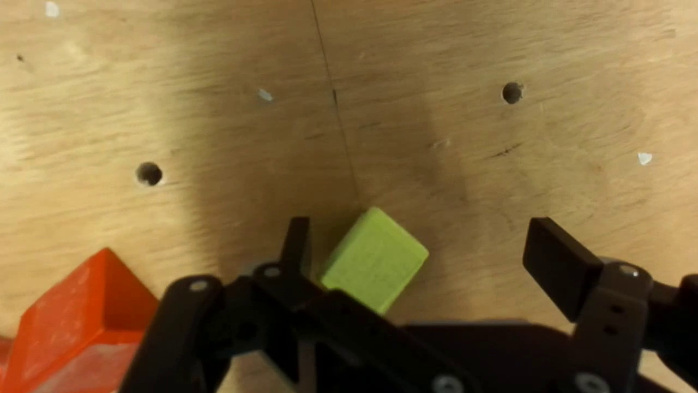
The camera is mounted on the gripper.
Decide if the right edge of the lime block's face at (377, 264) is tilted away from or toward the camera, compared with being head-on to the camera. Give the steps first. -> Normal (right, down, forward): x=0.14, y=0.03, z=-0.99
Result: away from the camera
